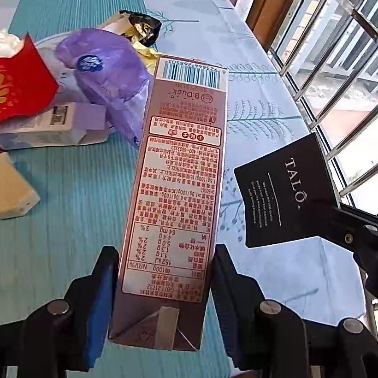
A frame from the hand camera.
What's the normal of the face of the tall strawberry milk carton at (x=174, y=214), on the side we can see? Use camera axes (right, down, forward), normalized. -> [0.20, -0.23, -0.95]
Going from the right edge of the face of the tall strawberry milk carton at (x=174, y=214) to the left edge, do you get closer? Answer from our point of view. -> yep
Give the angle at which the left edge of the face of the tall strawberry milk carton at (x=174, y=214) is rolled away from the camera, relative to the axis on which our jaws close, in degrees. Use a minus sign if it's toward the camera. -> -5
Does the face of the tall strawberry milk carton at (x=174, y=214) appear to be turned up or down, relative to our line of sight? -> up
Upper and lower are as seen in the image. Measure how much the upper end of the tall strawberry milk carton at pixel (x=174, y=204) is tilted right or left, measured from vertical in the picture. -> 7° right
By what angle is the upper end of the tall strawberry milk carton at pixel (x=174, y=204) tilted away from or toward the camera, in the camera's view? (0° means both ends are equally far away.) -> 14° away
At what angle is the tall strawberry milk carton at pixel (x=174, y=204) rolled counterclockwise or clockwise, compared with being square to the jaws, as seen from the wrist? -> 8° clockwise
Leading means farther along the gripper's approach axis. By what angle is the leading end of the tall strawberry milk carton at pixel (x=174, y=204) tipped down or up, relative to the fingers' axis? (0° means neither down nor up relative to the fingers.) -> 60° up
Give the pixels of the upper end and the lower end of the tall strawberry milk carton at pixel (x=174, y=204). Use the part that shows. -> (x=189, y=57) and (x=156, y=350)
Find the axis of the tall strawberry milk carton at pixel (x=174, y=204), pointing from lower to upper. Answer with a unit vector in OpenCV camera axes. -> [0.10, -0.96, 0.25]
